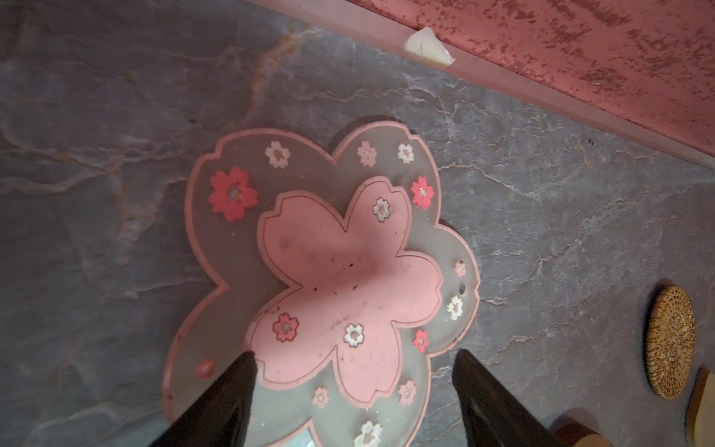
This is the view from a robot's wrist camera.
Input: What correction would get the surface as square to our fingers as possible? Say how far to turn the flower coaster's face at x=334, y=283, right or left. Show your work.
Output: Normal (right, down, forward): (0.42, -0.03, -0.91)
Fingers: (-0.01, -0.46, 0.89)
Result: turn it 27° left
